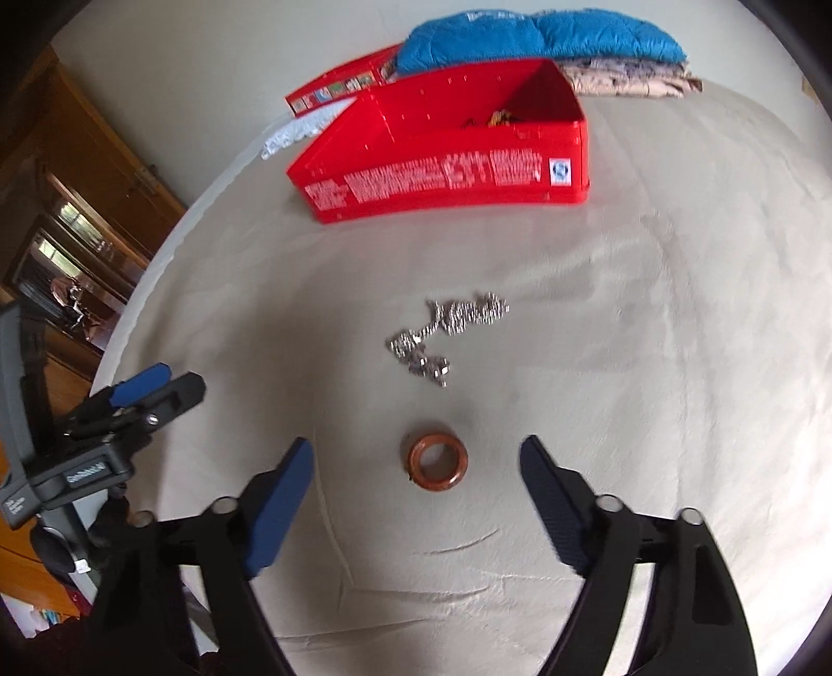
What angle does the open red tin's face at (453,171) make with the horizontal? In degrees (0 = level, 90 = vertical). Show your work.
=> Normal (right, down, forward): [-0.23, 0.86, -0.45]
Up: [-0.33, -0.48, -0.81]
Result: 89 degrees
